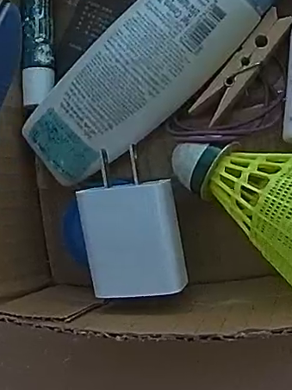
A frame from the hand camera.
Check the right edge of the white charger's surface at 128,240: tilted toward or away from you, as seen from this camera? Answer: toward
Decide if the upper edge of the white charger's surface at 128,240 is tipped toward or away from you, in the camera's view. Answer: toward
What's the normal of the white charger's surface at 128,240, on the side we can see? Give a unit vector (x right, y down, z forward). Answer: (-0.28, 0.10, -0.96)
